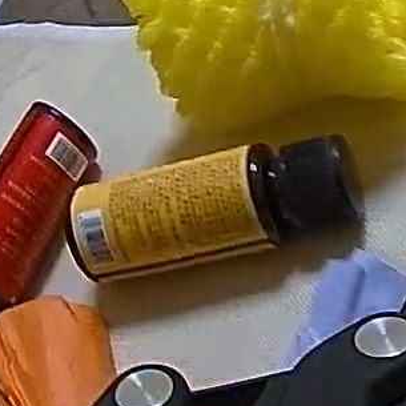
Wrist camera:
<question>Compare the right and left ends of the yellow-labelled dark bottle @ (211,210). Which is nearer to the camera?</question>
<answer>the right end</answer>
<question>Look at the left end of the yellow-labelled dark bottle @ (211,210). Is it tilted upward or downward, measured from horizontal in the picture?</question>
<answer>downward</answer>
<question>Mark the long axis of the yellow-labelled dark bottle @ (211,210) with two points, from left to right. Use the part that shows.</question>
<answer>(69,246) and (355,171)</answer>
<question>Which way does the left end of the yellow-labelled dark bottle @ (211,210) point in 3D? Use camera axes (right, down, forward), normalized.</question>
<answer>[-0.91, 0.25, 0.33]</answer>
